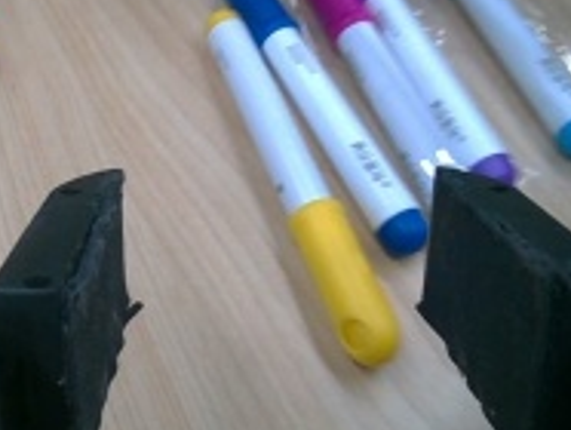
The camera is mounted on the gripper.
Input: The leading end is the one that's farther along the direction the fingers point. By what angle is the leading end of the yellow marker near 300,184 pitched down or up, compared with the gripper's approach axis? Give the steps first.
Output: Ends: upper 218,12; lower 383,361
Axis, lower to upper (right, down, forward): (-0.35, -0.80, 0.48)
Fingers: (-0.10, -0.35, 0.93)
Result: 37° up
